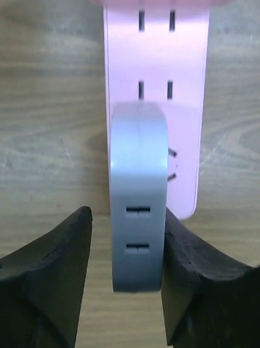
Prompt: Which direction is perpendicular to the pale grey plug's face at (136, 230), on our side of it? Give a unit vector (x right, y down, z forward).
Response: x=0.03, y=0.38, z=-0.93

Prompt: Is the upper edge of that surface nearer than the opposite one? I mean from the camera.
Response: yes

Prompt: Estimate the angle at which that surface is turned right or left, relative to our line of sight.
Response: right by 4 deg

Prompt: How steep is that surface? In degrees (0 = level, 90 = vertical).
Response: 3 deg

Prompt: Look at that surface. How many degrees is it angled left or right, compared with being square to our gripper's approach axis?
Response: right by 3 deg

